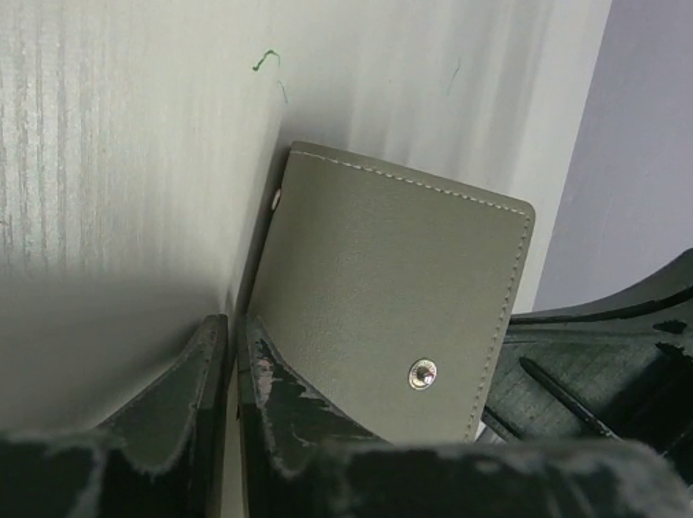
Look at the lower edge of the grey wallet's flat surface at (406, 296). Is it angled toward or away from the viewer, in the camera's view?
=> away from the viewer
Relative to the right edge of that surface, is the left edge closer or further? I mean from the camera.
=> closer
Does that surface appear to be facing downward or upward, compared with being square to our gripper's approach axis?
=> upward
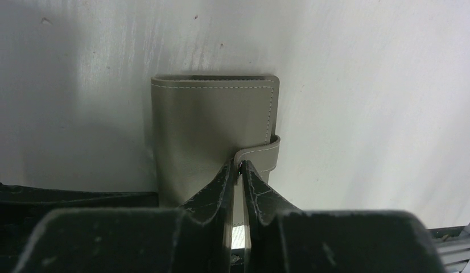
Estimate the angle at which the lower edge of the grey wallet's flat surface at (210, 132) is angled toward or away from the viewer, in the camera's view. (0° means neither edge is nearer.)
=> away from the viewer by 21 degrees
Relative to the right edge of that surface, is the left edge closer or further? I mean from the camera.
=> closer
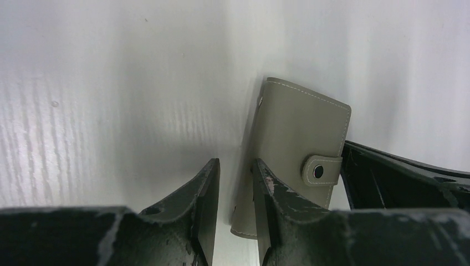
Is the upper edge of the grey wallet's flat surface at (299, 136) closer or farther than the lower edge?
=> closer
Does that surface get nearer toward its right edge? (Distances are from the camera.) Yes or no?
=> no
